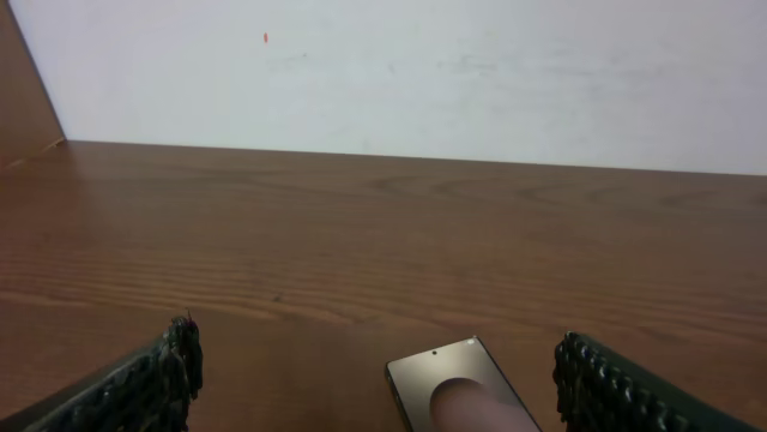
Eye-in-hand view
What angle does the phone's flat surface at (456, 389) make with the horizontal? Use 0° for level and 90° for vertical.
2 degrees
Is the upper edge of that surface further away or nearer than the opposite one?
Further away
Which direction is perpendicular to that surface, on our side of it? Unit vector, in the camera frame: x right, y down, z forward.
x=0.01, y=-0.84, z=-0.55
